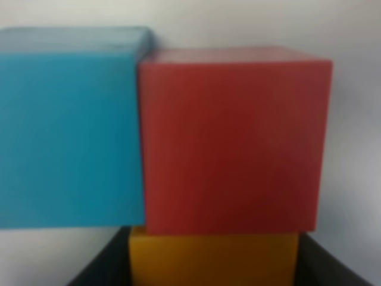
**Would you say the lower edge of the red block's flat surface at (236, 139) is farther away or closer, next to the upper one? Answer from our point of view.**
farther away

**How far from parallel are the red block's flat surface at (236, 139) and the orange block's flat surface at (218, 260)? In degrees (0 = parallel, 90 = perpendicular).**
2 degrees

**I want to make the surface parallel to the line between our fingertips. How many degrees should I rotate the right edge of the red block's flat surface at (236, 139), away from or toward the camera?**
turn it 2 degrees toward the camera

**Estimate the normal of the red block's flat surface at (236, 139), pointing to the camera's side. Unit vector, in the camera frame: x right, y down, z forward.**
[0.04, 0.36, -0.93]

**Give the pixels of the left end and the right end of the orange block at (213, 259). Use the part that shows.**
(128, 260) and (300, 259)

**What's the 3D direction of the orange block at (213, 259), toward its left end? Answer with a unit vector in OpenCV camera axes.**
[-1.00, 0.00, -0.05]

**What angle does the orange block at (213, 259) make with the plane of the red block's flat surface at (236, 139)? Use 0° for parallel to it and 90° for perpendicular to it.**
0 degrees

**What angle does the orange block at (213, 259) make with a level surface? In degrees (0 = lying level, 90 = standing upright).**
2 degrees

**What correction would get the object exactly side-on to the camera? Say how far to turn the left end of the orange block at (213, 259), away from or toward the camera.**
turn it 6 degrees away from the camera

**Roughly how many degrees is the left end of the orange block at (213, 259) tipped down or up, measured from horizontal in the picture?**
1 degree down

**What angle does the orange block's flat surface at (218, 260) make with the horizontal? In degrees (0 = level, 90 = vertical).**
5 degrees

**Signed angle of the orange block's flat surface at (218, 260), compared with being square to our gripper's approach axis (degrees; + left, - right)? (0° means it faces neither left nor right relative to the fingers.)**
-2

